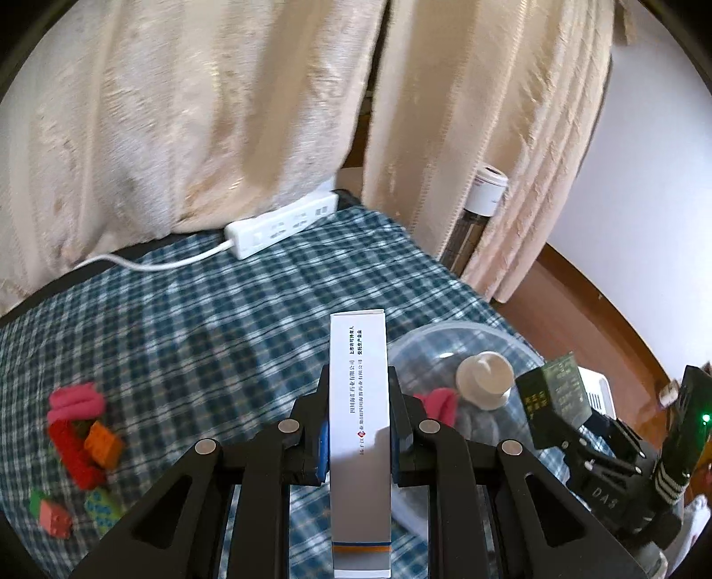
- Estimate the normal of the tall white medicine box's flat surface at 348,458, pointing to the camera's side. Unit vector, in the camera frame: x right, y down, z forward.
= [-0.02, -0.42, -0.91]
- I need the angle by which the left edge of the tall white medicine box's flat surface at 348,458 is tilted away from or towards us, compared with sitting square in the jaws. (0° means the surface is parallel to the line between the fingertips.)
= away from us by 2°
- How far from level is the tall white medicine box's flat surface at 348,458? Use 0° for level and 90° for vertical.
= 23°
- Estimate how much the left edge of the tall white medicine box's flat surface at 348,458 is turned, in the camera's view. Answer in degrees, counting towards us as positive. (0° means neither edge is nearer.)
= -3
